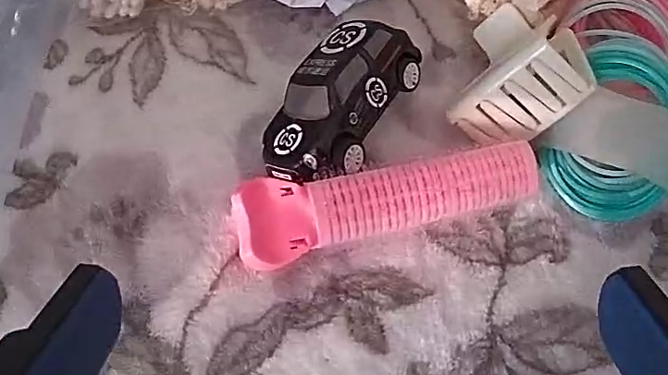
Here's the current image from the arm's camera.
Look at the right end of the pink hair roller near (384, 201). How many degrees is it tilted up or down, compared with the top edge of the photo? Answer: up by 13 degrees
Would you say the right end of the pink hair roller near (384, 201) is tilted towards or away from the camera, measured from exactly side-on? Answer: away from the camera
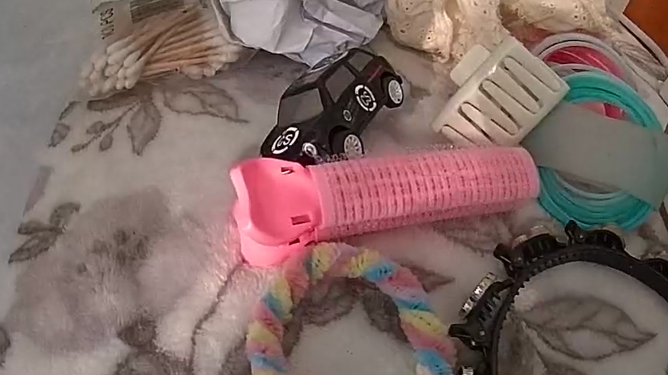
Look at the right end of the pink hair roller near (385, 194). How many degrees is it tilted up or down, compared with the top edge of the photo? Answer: up by 9 degrees
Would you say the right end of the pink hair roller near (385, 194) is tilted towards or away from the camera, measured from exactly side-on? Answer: away from the camera
